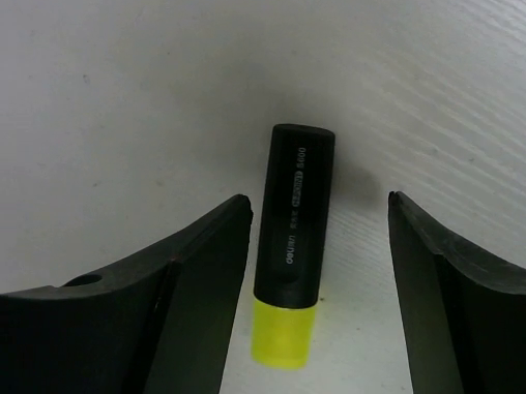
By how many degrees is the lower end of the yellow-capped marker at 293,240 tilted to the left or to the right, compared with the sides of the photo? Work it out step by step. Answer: Ends: lower 277,368; upper 307,126
Result: to the left by 7°
